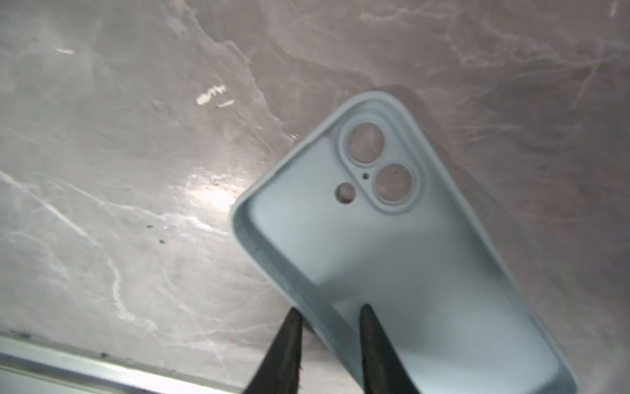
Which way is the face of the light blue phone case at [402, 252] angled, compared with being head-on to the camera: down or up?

Down

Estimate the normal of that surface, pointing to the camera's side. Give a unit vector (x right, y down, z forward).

(-0.09, 0.24, -0.97)

